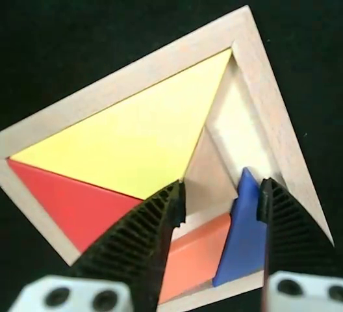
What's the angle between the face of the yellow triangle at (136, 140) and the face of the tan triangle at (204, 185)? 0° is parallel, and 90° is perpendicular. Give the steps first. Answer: Normal (right, down, forward): x=-0.08, y=0.45, z=-0.89
Other normal: x=-0.10, y=0.45, z=-0.89
Result: 2 deg.
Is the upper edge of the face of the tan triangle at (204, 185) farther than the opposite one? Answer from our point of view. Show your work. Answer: Normal (right, down, forward): x=-0.10, y=0.45, z=-0.89
Result: No.
